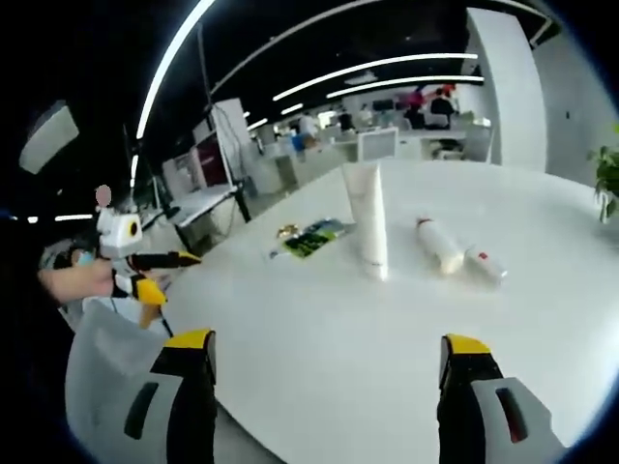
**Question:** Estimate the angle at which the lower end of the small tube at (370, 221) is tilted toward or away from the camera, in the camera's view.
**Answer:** 28° away.

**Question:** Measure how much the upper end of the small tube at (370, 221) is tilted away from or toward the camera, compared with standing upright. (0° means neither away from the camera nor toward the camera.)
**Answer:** 2° away.

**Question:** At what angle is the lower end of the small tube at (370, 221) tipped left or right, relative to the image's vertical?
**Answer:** 8° right.

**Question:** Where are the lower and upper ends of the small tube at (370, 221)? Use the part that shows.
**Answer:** (377, 281) and (360, 161)

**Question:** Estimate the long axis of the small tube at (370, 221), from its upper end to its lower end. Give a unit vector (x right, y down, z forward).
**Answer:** [0.26, 0.87, 0.43]

